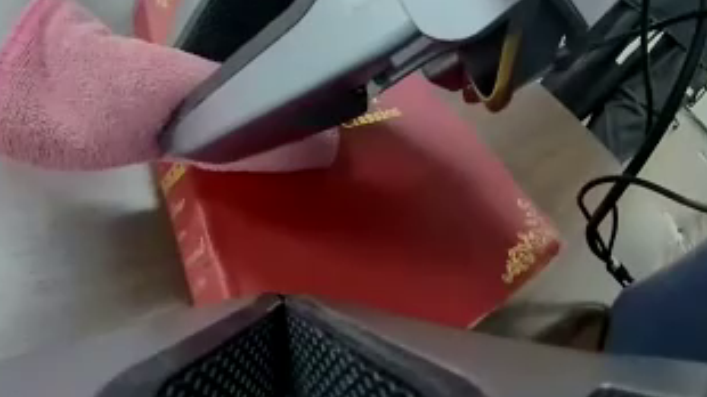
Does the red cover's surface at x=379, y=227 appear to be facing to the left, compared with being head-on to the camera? no
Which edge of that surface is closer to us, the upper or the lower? lower
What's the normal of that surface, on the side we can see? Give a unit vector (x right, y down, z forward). x=0.34, y=-0.55, z=-0.76
